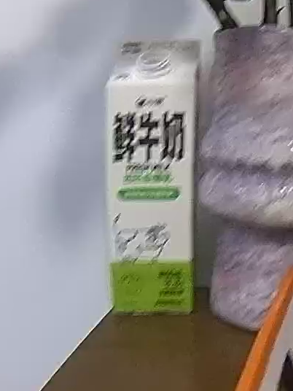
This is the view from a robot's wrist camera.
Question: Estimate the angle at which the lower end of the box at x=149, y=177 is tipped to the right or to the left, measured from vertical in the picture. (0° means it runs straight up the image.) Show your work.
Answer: Ends: lower x=153, y=314; upper x=153, y=41
Result: 0°

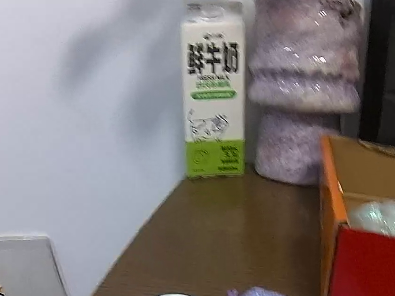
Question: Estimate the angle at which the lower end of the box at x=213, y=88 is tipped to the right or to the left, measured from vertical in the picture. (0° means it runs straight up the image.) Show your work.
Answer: Ends: lower x=217, y=175; upper x=210, y=3
Result: right by 2°

